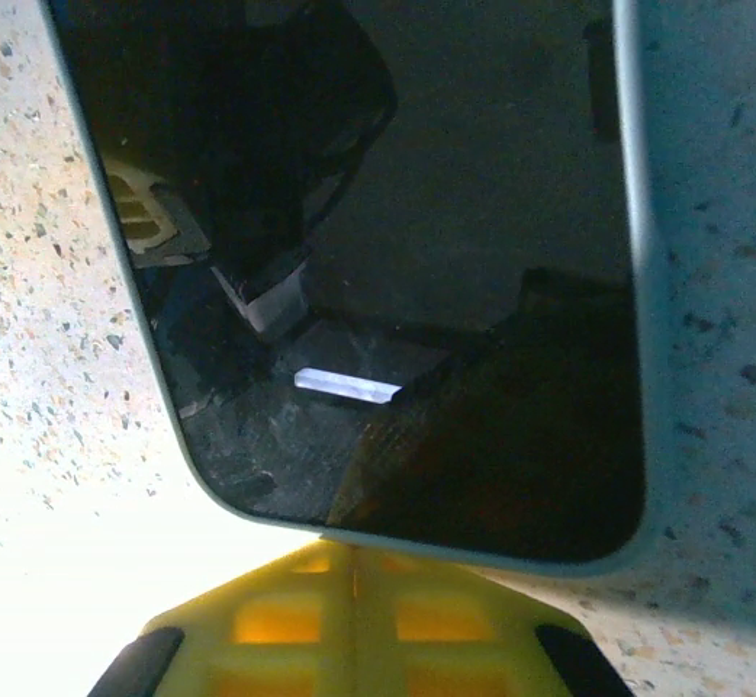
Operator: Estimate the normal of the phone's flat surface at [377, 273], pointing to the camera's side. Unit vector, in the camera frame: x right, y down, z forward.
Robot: x=-0.40, y=0.29, z=-0.87
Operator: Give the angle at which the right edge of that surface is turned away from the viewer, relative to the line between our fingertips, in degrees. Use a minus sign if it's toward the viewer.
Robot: -26
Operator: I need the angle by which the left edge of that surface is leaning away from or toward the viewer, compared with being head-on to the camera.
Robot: Away by 24°.
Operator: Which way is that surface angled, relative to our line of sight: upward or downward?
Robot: Down.
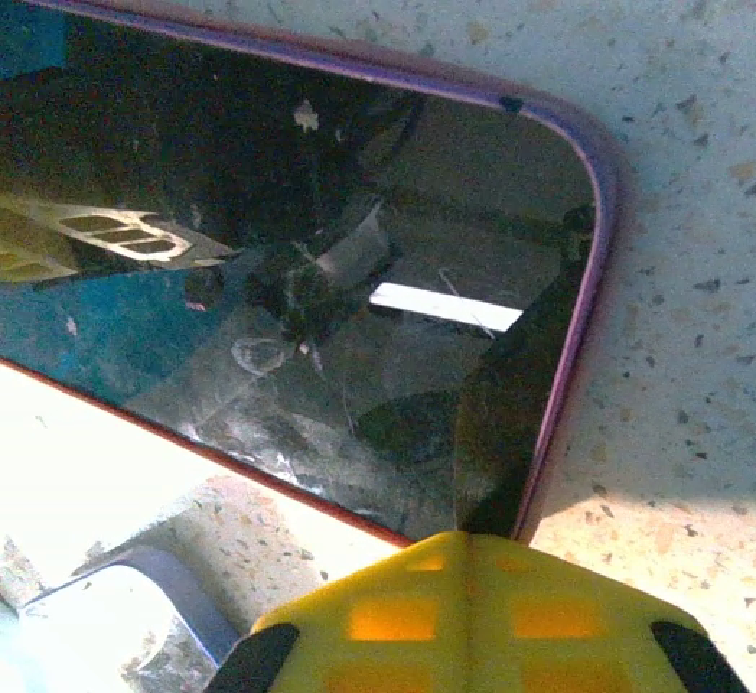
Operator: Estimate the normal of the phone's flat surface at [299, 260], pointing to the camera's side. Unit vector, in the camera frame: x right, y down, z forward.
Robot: x=-0.47, y=0.35, z=-0.81
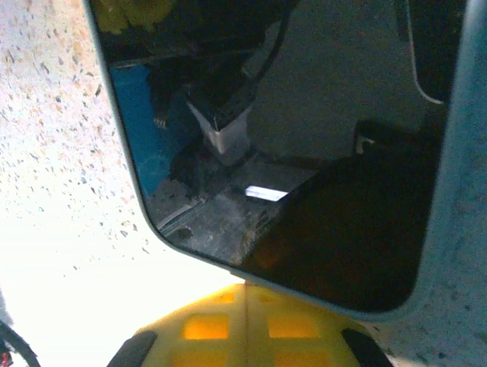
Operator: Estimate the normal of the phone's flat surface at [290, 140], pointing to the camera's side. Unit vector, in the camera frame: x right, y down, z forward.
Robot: x=-0.53, y=0.31, z=-0.79
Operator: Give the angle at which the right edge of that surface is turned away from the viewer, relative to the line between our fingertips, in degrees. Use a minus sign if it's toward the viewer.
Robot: -32
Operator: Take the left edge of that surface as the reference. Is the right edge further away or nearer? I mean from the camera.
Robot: Nearer.
